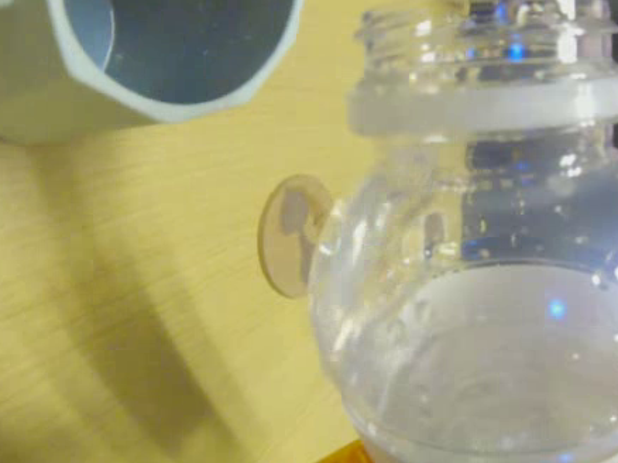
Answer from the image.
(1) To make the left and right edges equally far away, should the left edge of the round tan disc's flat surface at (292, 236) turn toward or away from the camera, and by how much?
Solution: turn it 60 deg away from the camera
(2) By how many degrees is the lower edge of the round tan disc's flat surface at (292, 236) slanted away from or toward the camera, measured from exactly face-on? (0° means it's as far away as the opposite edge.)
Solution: 6 deg away
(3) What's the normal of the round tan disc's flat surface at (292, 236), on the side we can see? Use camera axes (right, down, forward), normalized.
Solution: (0.88, 0.05, -0.47)
